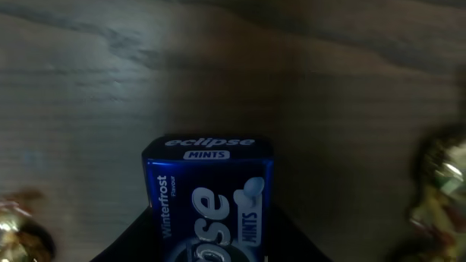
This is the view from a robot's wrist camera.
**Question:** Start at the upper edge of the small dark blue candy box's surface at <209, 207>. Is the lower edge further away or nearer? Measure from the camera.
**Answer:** Further away.

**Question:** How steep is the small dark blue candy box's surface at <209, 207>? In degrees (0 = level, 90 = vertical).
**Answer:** 4 deg.

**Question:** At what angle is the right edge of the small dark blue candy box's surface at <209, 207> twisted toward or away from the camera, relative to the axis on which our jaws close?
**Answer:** Toward the camera by 2 deg.

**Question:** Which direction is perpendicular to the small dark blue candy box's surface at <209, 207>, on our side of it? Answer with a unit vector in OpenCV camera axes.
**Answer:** [-0.02, 0.30, -0.95]

